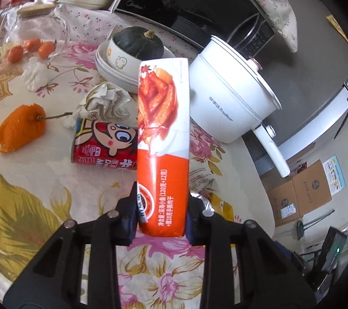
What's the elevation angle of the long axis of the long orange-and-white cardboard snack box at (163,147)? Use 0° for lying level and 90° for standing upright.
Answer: 30 deg
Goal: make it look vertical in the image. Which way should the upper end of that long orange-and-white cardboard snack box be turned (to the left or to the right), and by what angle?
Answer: turn it 1 deg right
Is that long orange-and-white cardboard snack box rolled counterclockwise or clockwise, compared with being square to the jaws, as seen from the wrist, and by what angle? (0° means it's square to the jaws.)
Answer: 1 deg CCW
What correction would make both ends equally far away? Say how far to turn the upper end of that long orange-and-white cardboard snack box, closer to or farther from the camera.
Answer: turn it 2 deg farther from the camera
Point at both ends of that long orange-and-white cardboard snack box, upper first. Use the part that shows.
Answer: (161,57) and (164,237)
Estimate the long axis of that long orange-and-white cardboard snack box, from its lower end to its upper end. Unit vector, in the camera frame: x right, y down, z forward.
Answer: (-0.01, -1.00, -0.07)
